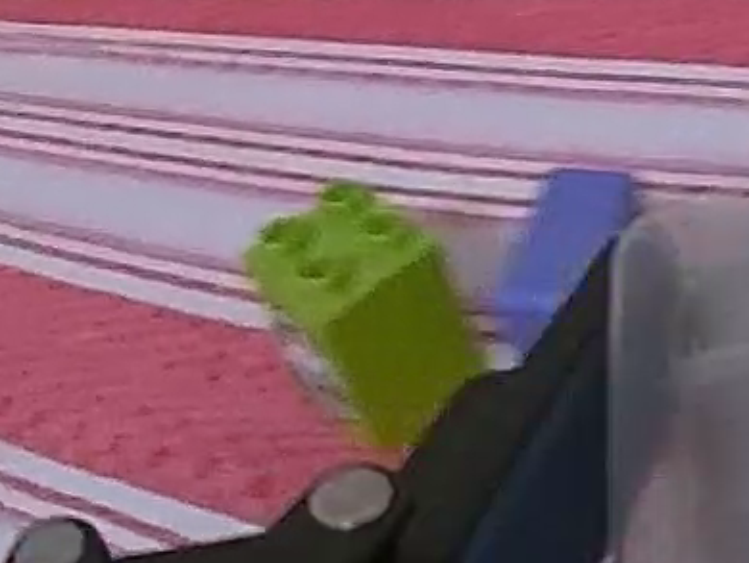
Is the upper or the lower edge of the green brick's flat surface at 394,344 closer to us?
Upper.
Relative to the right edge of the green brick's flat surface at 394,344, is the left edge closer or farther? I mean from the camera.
Closer.
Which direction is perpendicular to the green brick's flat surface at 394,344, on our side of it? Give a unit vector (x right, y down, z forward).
(0.46, 0.42, -0.78)
